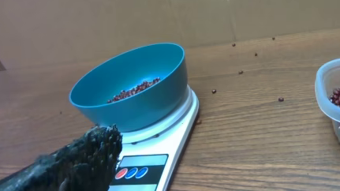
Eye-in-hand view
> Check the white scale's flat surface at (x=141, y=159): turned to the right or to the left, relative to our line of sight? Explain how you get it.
Normal (right, down, forward): (-0.35, -0.74, -0.57)
Result: left
